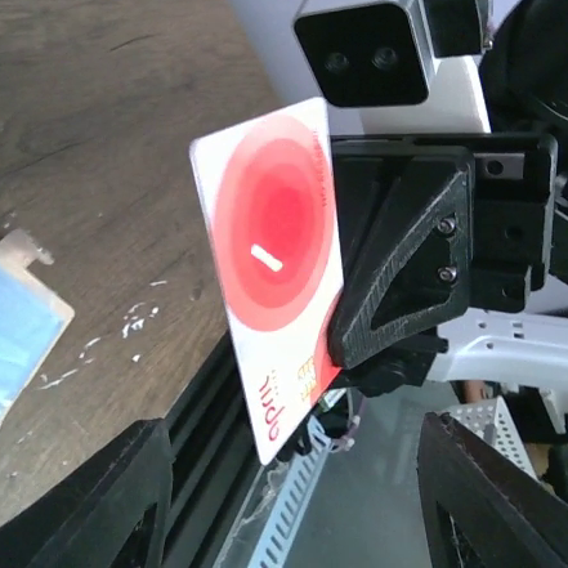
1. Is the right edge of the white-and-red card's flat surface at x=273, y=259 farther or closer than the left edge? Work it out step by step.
Normal (right, down, forward): x=0.82, y=0.14, z=-0.56
Result: farther
